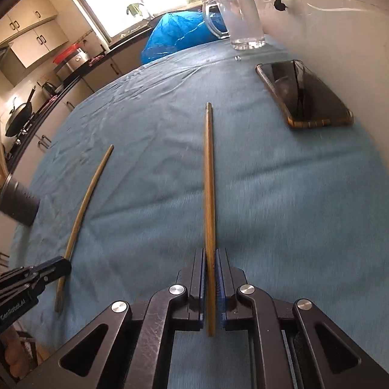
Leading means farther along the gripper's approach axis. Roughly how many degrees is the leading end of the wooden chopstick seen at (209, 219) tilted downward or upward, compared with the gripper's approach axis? upward by 48 degrees
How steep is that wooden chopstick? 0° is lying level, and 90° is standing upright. 0 degrees
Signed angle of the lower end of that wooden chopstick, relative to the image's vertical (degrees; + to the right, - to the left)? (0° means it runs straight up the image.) 1
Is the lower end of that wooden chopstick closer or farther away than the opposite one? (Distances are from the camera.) closer
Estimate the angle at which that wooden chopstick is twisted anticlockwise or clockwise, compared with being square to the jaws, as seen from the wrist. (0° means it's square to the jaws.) anticlockwise by 1 degree
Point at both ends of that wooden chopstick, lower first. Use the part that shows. (211, 336) and (207, 102)
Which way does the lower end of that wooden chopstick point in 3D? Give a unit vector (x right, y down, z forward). (-0.02, 0.87, -0.50)
